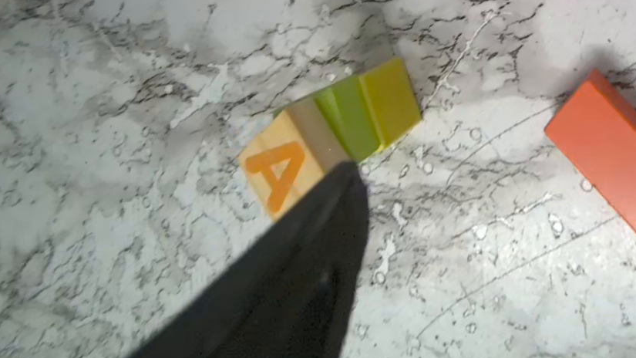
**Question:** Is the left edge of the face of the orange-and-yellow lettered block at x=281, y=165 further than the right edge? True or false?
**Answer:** true

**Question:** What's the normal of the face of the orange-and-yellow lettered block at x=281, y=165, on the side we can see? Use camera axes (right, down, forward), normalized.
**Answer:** (-0.61, 0.37, -0.70)

